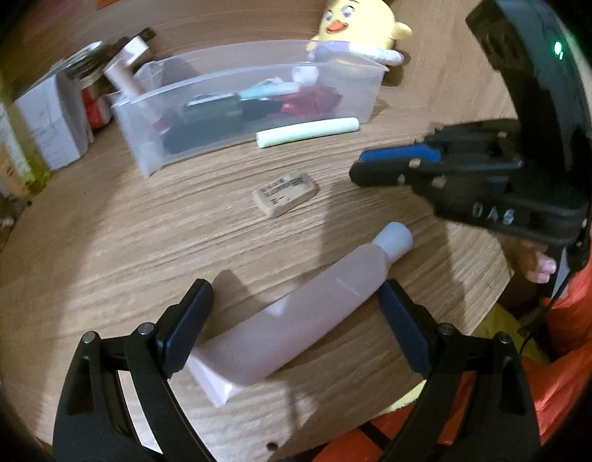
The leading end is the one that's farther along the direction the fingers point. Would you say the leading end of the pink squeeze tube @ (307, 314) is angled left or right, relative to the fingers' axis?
Right
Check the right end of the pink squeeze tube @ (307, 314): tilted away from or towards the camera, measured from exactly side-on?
Away from the camera
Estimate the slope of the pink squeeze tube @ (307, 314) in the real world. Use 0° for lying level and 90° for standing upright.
4°
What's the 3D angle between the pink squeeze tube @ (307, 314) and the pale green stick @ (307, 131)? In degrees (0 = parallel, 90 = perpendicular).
14°
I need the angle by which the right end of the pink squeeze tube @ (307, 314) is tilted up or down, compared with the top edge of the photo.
37° up
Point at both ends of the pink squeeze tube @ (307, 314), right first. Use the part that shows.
(407, 228) and (197, 384)
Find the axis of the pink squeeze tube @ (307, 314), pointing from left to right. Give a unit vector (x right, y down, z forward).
[0.80, -0.51, 0.32]
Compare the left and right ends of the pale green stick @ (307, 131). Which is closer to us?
The left end
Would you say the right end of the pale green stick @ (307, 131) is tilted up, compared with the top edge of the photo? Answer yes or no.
Yes
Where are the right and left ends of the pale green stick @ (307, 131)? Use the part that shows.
(359, 123) and (256, 141)
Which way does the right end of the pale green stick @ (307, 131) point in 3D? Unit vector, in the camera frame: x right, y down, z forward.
[0.91, -0.31, 0.26]
